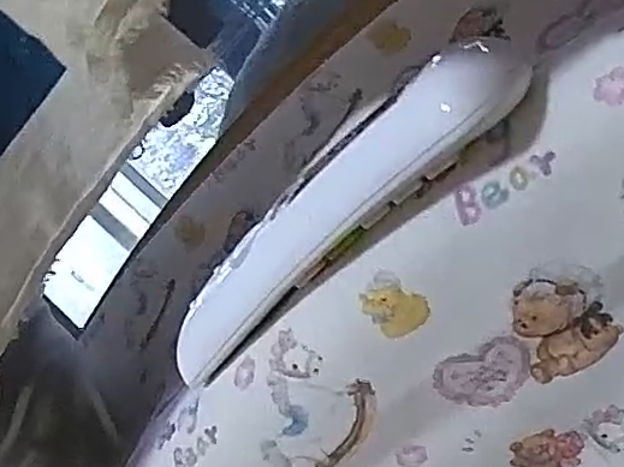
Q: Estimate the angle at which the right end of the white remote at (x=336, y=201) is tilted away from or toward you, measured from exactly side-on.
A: toward by 38 deg
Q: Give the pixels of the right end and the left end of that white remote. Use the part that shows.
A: (x=525, y=57) and (x=172, y=372)
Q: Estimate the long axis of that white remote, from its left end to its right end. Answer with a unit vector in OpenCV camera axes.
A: (0.59, -0.53, -0.61)
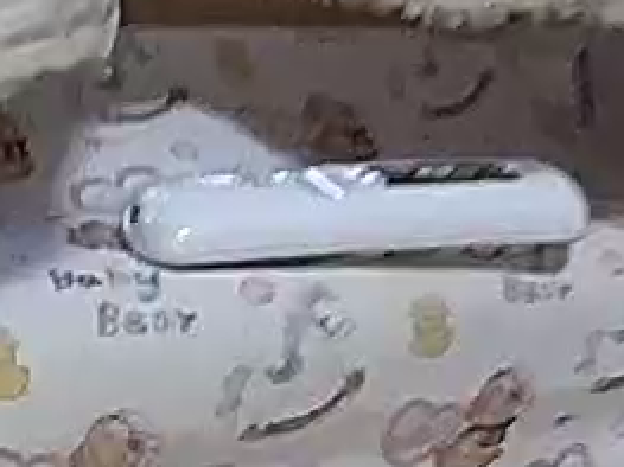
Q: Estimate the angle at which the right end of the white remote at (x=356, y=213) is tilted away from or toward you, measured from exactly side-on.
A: away by 23 deg
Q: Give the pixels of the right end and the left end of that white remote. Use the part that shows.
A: (x=588, y=196) and (x=124, y=231)
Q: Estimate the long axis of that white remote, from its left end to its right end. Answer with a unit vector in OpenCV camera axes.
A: (0.93, -0.07, 0.35)
